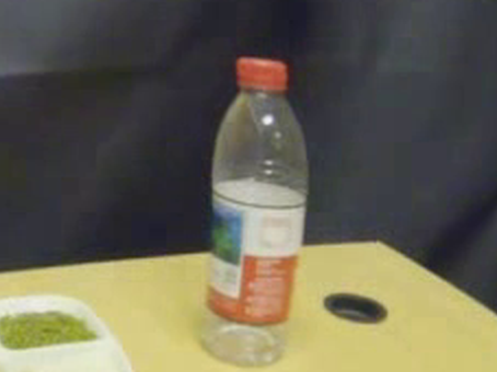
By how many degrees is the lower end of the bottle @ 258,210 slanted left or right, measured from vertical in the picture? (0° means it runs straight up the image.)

4° left.

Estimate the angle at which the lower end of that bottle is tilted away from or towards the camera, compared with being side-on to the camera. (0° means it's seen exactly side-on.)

8° away.

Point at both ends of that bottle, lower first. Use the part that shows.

240,363 and 260,58

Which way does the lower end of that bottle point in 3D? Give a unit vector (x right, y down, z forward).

x=-0.09, y=0.99, z=0.09

